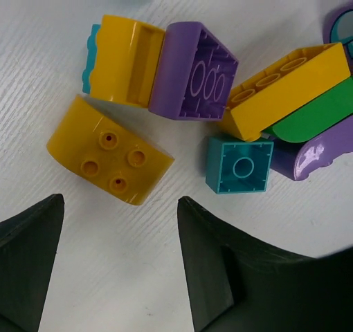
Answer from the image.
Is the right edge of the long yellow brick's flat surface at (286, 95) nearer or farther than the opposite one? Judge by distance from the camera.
Farther
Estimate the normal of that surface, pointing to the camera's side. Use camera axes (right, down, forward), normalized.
x=0.25, y=0.30, z=-0.92
